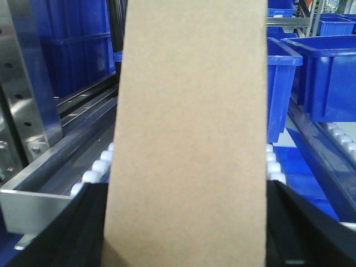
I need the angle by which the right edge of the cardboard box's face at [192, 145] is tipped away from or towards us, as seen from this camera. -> 1 degree towards
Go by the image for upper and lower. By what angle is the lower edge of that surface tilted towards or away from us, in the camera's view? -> 1 degree towards
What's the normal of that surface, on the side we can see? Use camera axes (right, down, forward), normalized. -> [-0.07, -0.06, -1.00]
